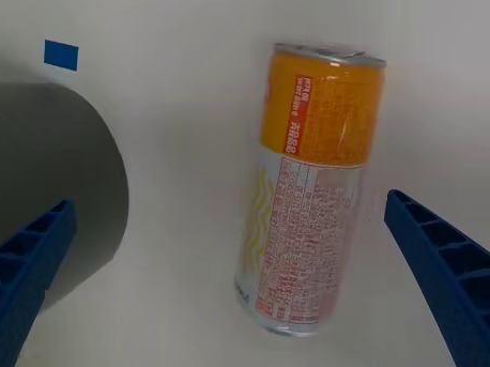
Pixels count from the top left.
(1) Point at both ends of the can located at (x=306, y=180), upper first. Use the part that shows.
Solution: (x=334, y=44) and (x=275, y=332)
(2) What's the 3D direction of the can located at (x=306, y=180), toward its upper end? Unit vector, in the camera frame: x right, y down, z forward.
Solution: x=0.17, y=-0.91, z=-0.38
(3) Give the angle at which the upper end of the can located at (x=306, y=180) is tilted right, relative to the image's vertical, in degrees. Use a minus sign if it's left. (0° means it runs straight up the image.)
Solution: 11
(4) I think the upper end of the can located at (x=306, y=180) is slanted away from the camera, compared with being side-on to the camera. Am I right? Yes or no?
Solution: No.
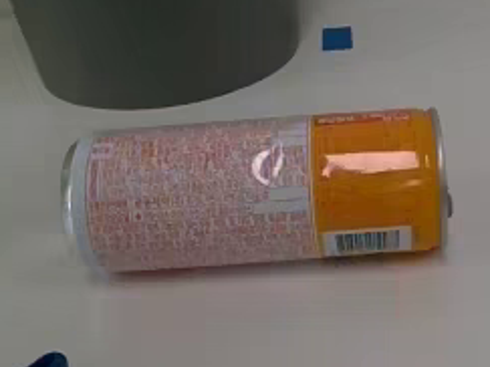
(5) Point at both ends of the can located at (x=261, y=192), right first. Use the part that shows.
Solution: (x=448, y=178) and (x=62, y=207)
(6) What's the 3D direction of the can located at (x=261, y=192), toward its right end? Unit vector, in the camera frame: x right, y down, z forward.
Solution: x=0.99, y=-0.07, z=-0.14
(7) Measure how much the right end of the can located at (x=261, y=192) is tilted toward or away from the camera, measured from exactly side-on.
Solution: Toward by 7°.
